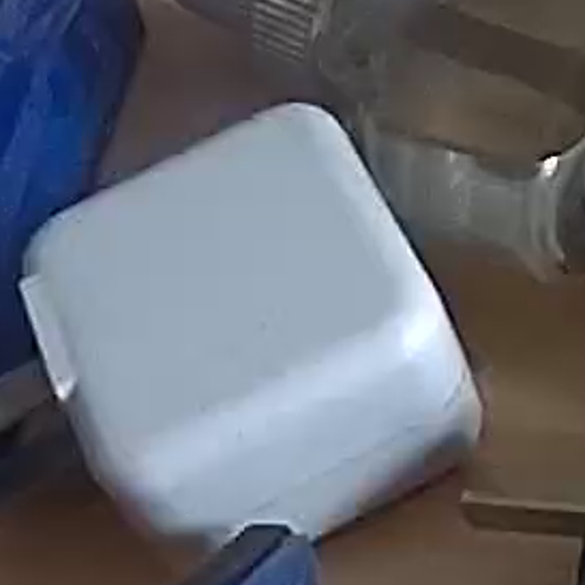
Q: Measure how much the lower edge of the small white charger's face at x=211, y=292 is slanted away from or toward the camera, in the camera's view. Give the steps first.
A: Normal (right, down, forward): x=-0.26, y=-0.55, z=-0.79
Result: 35 deg toward the camera
